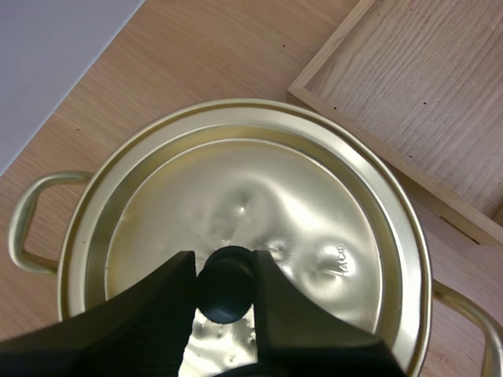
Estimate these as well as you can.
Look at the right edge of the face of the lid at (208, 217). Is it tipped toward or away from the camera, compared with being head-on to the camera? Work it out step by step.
Normal (right, down, forward): x=-0.10, y=-0.08, z=-0.99
Result: Toward the camera.
